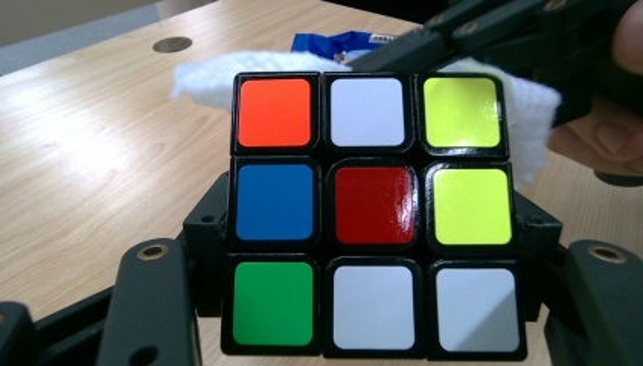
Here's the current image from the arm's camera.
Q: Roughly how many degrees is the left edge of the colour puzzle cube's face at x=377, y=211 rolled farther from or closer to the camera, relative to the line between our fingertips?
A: 4 deg farther from the camera.
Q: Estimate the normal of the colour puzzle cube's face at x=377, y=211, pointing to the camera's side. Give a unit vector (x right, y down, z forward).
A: [-0.06, -0.13, -0.99]
